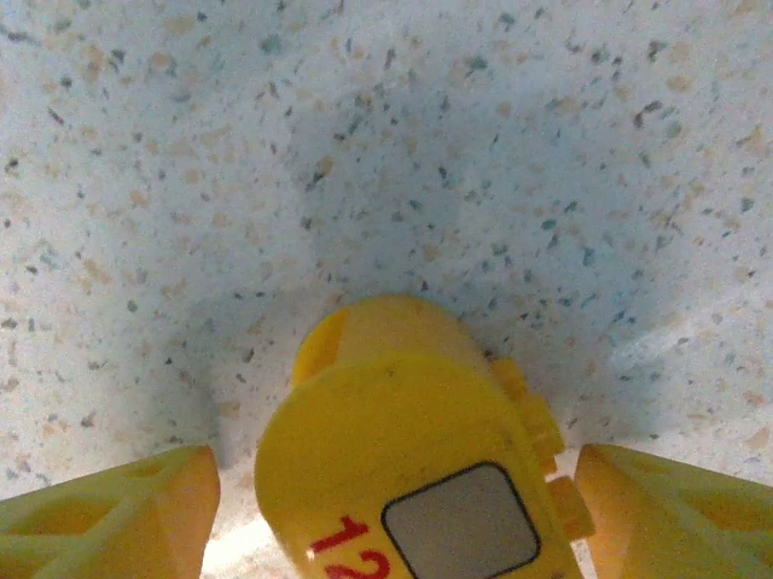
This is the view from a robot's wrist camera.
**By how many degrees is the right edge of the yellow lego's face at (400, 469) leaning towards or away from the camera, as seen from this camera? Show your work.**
Normal (right, down, forward): [0.01, 0.20, -0.98]
Result: Away from the camera by 3°.

